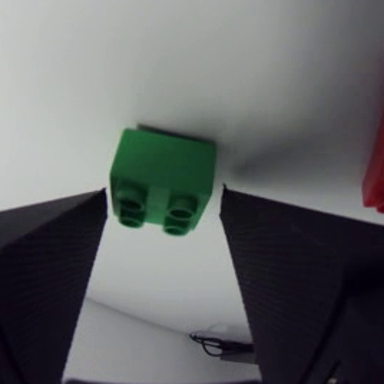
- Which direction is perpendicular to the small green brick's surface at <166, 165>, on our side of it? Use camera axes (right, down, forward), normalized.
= (0.17, -0.30, -0.94)
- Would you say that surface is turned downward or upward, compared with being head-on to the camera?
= Up.
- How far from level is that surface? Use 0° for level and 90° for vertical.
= 80°.
